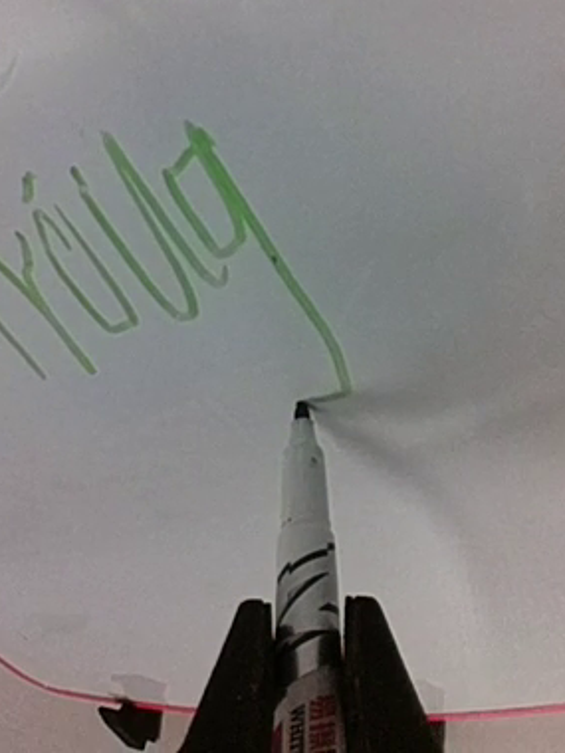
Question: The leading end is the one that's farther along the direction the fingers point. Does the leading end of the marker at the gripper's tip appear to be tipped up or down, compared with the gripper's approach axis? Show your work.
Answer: Ends: upper column 302, row 403; lower column 308, row 752
Axis, lower to upper (right, down, forward): [0.02, -0.36, 0.93]
Fingers: [0.04, -0.57, 0.82]
Result: Down

